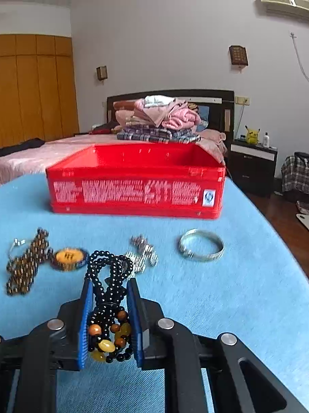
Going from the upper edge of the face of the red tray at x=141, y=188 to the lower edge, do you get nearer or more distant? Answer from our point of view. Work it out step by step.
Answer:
Normal (right, down, forward): [-0.05, 0.39, -0.92]
Result: more distant
